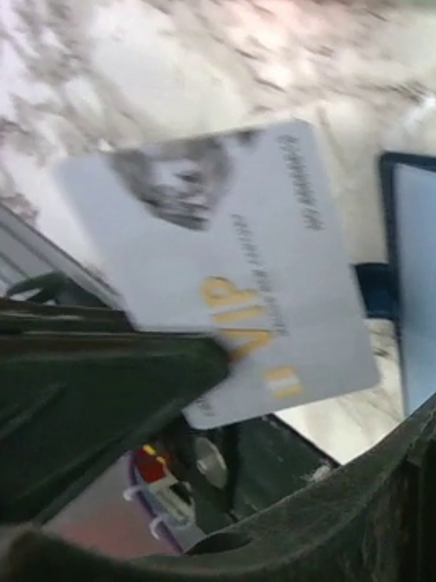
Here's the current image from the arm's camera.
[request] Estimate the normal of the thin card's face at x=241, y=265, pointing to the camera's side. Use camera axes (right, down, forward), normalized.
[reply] (-0.05, 0.58, -0.82)
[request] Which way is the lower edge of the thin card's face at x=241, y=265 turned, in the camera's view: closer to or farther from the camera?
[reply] Farther.
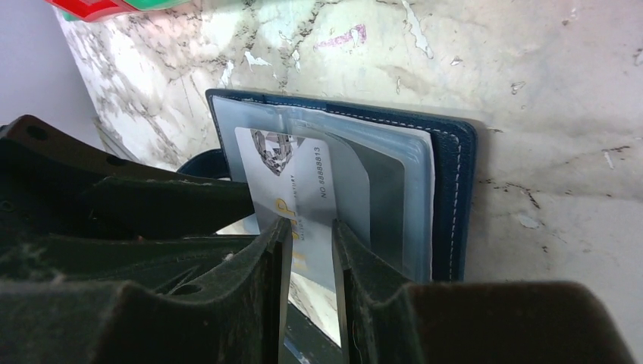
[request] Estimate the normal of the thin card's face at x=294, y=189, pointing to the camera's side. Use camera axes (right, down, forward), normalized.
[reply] (-0.61, 0.43, -0.66)
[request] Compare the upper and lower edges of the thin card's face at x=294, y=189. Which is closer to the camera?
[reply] Upper.
